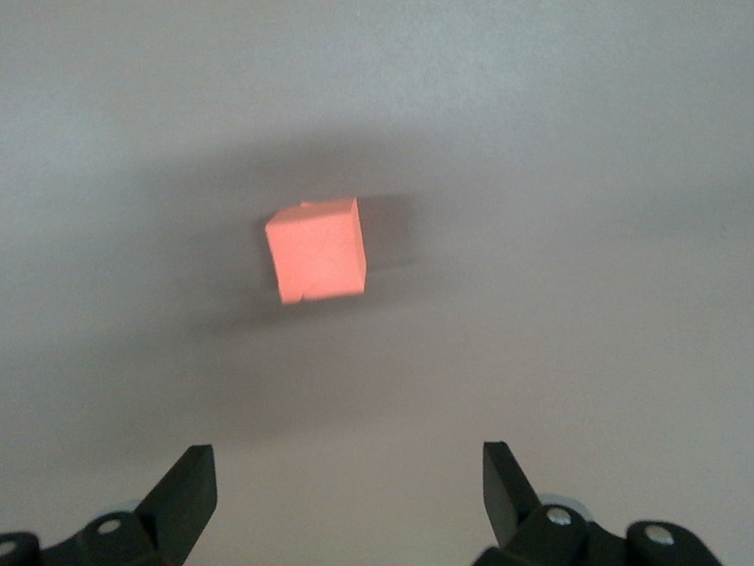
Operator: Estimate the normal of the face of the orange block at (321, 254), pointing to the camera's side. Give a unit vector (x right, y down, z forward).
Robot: (-0.01, 0.30, -0.95)
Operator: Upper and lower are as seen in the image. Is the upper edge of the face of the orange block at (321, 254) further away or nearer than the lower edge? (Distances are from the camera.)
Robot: Nearer
